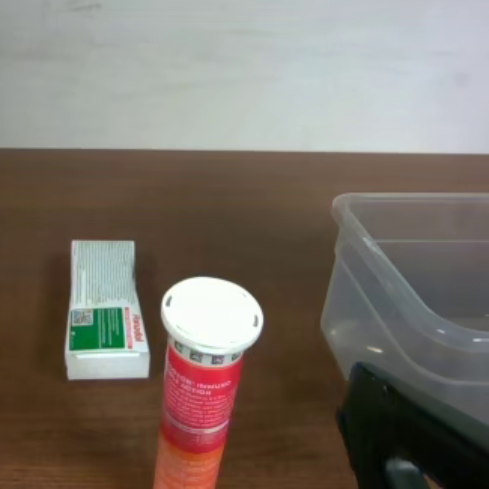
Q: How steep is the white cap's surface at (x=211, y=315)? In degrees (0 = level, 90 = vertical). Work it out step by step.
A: Normal (right, down, forward): [0.19, -0.75, -0.63]
Up: [0.15, -0.83, -0.54]
Result: 7 deg
